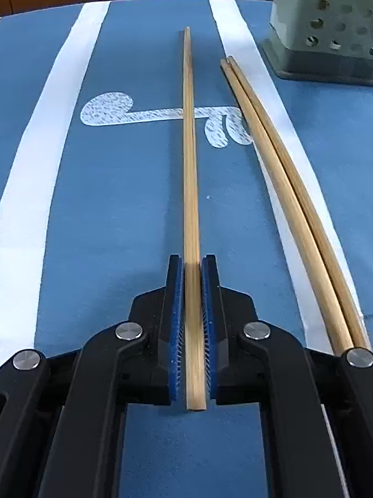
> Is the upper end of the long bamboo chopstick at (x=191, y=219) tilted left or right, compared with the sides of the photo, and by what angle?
left by 1 deg
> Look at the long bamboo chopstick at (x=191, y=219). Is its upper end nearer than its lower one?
no
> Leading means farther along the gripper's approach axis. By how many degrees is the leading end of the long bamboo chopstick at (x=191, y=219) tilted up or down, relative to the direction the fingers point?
up by 34 deg
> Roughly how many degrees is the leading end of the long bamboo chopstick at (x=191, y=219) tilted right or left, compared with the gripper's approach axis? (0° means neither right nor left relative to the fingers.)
left by 1 deg
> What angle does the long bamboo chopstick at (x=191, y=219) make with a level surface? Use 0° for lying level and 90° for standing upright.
2 deg
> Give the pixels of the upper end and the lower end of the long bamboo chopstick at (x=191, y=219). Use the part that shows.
(x=186, y=27) and (x=195, y=410)
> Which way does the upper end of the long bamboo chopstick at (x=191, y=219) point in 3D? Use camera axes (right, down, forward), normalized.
[-0.01, -0.87, 0.49]
